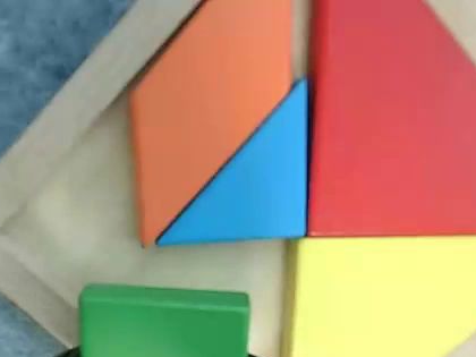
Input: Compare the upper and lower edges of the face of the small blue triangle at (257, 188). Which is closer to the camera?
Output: upper
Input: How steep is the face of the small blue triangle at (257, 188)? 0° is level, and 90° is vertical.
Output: 0 deg
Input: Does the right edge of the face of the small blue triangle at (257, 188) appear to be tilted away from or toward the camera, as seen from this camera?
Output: away
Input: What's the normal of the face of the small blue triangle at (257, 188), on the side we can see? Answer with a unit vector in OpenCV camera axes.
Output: (0.15, 0.12, -0.98)
